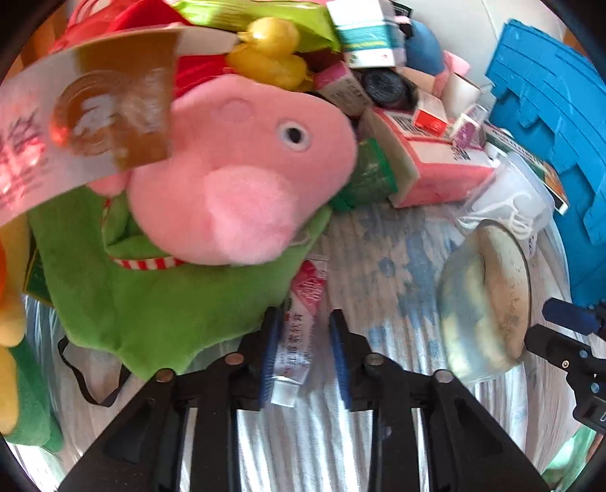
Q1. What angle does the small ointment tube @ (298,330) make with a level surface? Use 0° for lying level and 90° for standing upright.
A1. 2 degrees

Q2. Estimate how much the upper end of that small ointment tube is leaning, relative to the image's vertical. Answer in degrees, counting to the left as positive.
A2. -12

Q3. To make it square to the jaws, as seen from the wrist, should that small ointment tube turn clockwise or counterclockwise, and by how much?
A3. turn it 15 degrees CCW

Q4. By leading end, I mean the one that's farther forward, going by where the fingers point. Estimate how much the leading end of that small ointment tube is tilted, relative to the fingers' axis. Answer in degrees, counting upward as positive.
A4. 49

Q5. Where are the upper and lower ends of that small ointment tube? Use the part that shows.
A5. (314,254) and (282,406)

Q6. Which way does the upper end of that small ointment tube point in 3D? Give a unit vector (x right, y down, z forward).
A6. [0.19, -0.87, 0.46]

